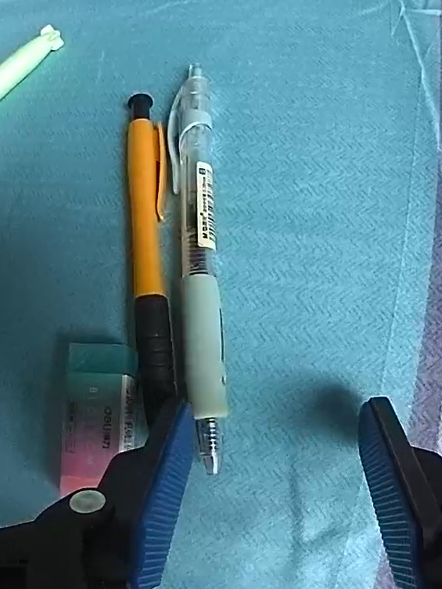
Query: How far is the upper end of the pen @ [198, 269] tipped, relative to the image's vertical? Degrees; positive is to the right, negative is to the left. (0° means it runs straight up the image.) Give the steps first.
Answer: Ends: upper [190, 65]; lower [215, 474]
Result: -3
